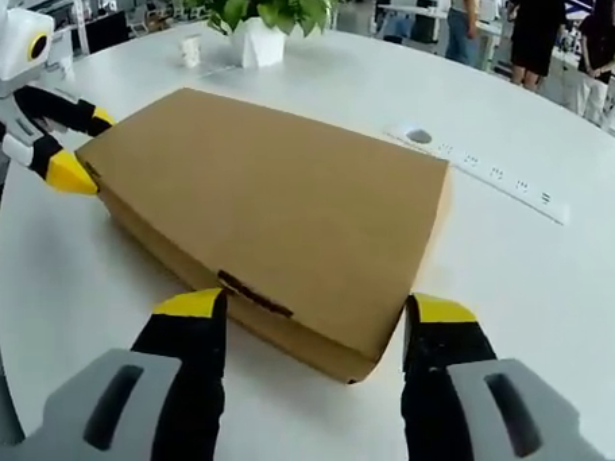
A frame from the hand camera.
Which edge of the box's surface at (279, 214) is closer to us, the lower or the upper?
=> the lower edge
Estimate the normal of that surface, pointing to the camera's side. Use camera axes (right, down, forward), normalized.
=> (-0.02, -0.63, -0.78)
